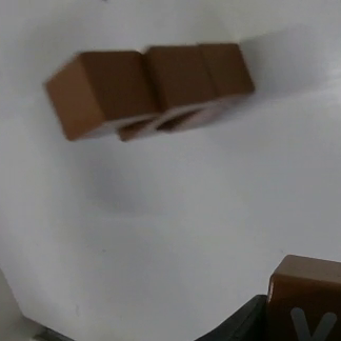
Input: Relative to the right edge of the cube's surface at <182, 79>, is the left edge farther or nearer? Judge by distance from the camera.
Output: Nearer
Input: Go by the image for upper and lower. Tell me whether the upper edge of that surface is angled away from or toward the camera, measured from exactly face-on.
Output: Away
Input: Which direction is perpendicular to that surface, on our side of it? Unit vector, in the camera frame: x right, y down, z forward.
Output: x=0.52, y=-0.22, z=-0.83
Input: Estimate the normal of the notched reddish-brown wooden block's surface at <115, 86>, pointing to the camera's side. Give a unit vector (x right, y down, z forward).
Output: x=0.44, y=-0.14, z=-0.89
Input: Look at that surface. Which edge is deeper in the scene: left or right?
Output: Right
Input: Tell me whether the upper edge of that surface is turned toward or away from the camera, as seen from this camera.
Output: Away
